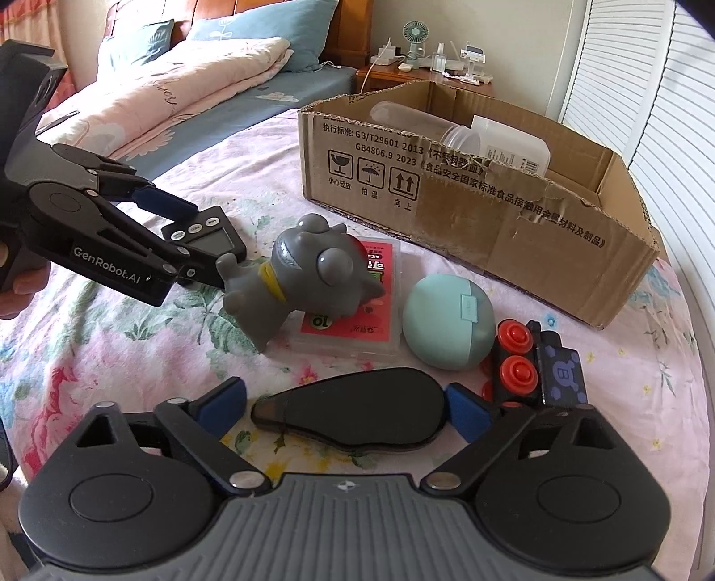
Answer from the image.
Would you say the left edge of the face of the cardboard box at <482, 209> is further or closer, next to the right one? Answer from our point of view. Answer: further
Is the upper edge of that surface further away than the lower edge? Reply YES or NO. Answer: NO
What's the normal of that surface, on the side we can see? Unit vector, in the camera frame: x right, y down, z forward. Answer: [-0.53, 0.60, -0.60]
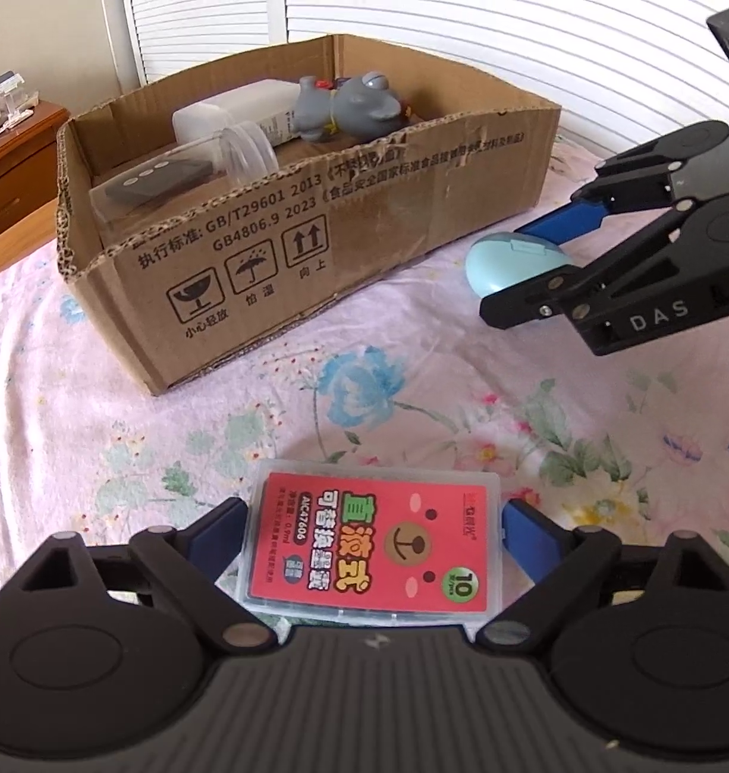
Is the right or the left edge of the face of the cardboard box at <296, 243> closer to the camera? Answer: left
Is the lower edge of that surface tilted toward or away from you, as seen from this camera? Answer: away
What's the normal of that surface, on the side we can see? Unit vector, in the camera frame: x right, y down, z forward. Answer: [0.57, 0.68, -0.46]
